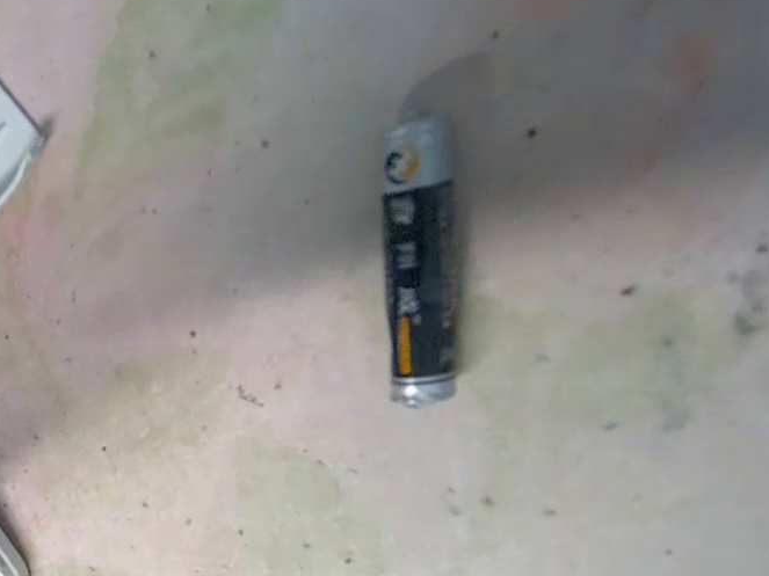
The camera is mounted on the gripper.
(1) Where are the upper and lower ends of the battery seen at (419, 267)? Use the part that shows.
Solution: (418, 118) and (420, 407)
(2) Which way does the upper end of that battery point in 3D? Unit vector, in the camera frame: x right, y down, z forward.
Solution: [-0.07, -0.99, -0.09]
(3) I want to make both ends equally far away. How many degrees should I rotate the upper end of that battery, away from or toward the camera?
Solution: Turn it away from the camera by 4 degrees.
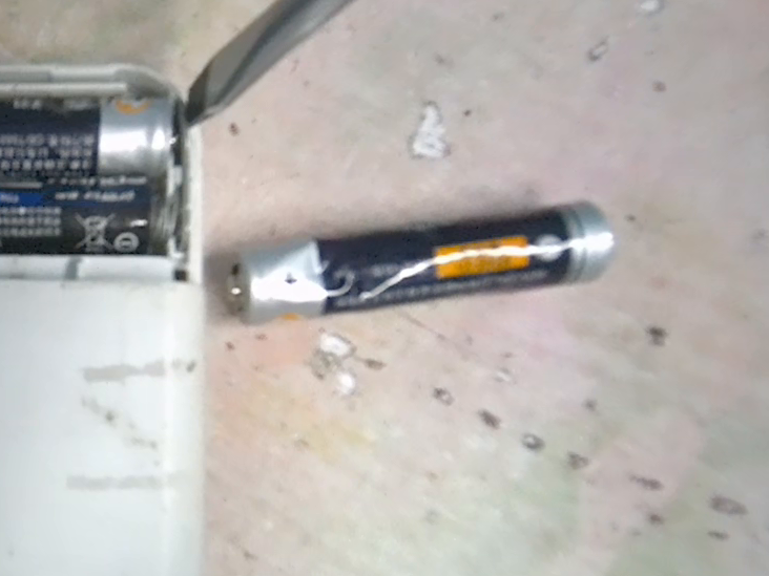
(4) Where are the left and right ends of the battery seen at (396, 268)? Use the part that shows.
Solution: (226, 294) and (613, 237)
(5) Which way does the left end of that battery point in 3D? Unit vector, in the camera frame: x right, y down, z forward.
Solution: [-0.94, 0.13, -0.33]
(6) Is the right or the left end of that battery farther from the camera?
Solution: Right.
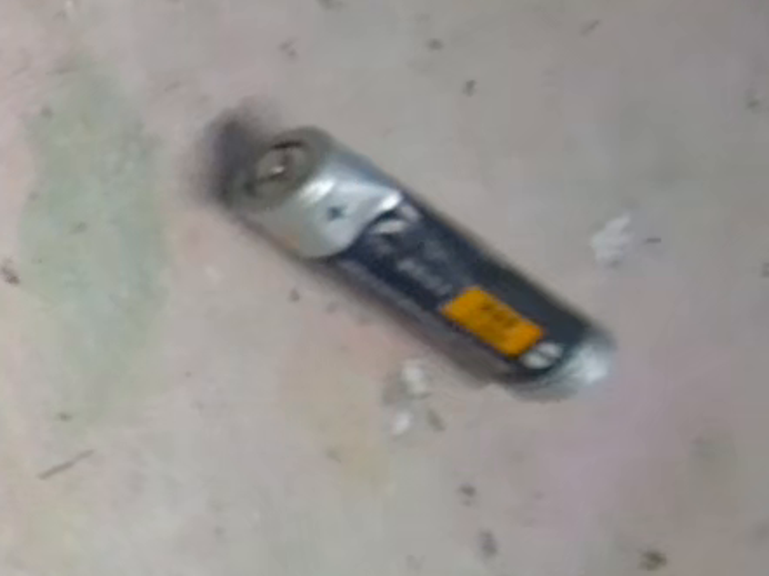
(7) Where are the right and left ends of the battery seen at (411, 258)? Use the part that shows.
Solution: (592, 387) and (252, 145)
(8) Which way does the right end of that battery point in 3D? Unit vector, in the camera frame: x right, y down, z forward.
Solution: [0.56, 0.52, 0.65]
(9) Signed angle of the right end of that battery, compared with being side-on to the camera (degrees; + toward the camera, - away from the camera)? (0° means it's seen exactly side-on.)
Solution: -41
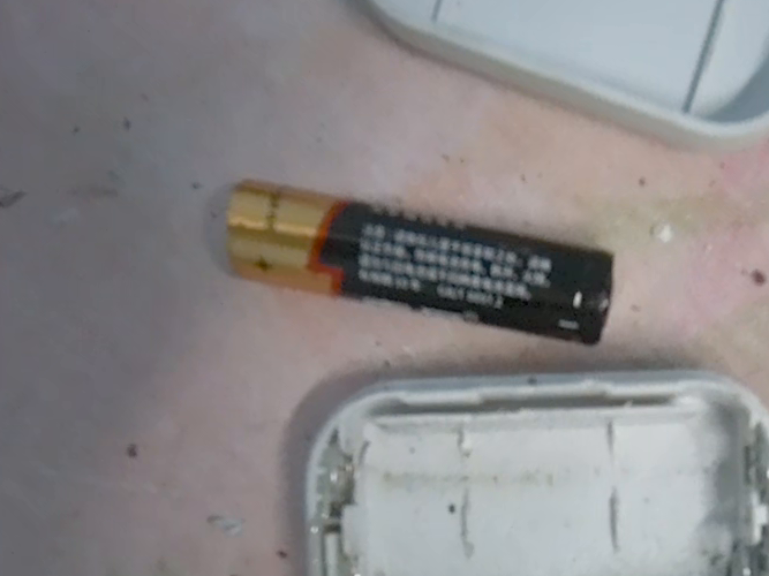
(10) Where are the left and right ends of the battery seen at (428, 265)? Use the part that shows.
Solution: (227, 220) and (609, 305)
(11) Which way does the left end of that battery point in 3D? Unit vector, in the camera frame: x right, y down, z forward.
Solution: [-0.96, -0.16, 0.24]
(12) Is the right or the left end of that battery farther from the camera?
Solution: Left.
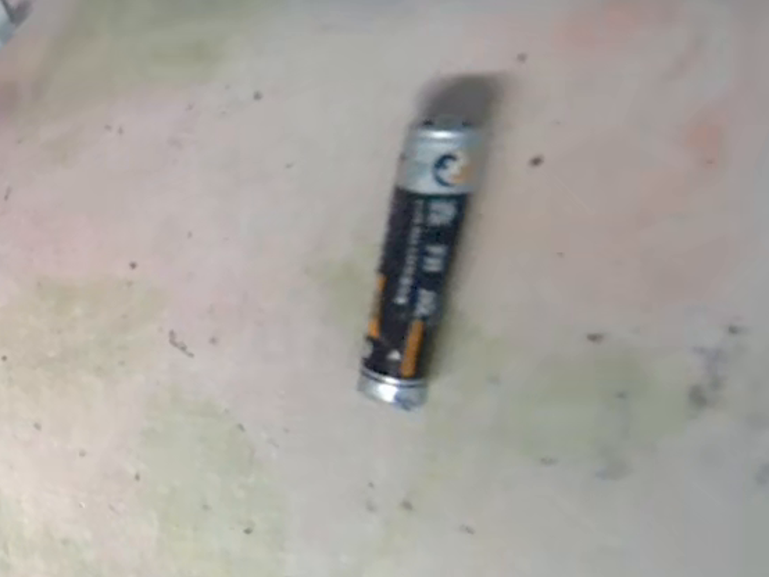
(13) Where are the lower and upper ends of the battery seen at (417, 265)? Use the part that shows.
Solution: (389, 405) and (446, 118)
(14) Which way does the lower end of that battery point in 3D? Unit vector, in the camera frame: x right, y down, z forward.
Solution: [-0.15, 0.96, 0.24]
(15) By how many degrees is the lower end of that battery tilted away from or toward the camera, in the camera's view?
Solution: Away by 13 degrees.
